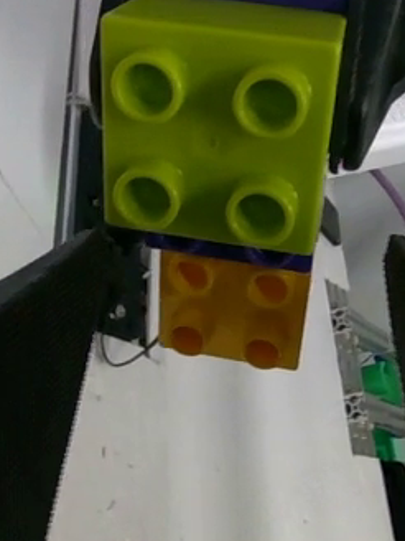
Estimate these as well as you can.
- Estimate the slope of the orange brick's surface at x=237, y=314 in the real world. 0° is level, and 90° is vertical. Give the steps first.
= Normal (right, down, forward): (-0.19, 0.62, -0.76)
Up: (0.81, -0.28, -0.51)
Result: 86 degrees.
